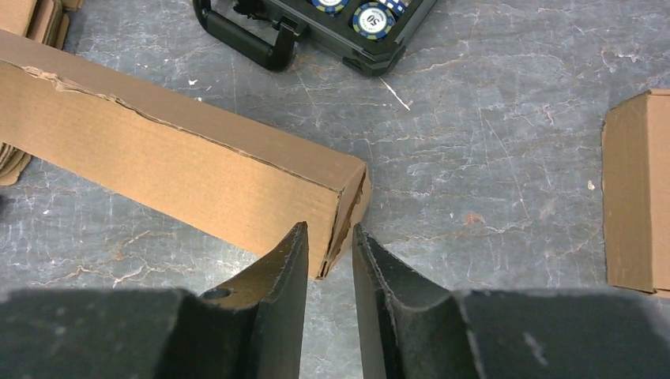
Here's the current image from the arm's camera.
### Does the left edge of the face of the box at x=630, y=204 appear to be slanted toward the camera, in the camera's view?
no

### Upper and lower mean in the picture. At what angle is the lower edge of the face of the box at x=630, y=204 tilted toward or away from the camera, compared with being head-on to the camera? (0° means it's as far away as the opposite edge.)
7° toward

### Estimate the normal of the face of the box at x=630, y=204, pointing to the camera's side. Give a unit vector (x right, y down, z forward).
[-1.00, -0.09, 0.02]

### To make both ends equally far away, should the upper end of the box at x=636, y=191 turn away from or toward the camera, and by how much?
turn it 9° toward the camera

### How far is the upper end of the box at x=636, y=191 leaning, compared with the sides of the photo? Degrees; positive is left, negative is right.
-1

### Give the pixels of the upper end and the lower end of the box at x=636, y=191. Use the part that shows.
x=637, y=91 and x=634, y=291

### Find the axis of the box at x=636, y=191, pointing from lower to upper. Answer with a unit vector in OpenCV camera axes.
[0.11, -0.99, 0.10]

